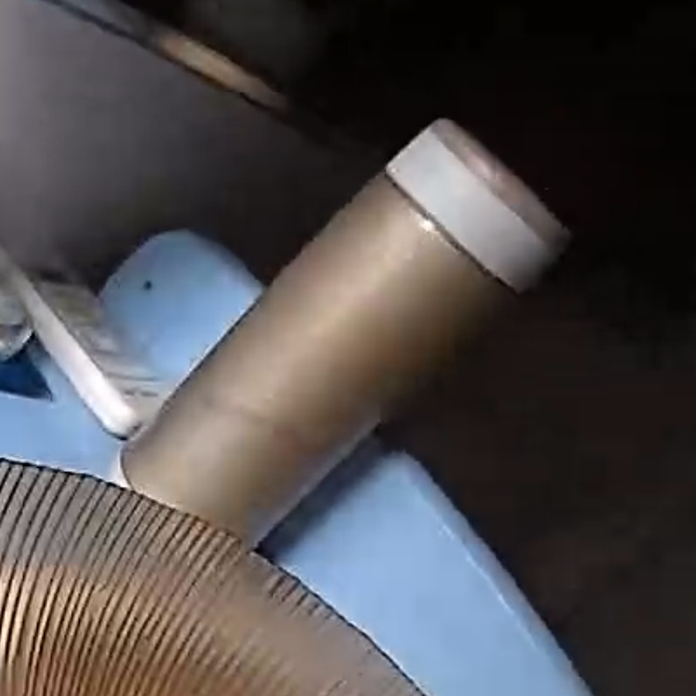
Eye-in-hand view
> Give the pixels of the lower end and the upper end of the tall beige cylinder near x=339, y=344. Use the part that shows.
x=177, y=526 and x=508, y=171
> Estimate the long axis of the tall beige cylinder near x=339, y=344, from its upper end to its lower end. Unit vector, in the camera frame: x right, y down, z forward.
[-0.65, 0.72, 0.22]
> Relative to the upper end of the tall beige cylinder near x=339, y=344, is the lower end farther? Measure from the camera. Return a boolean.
True
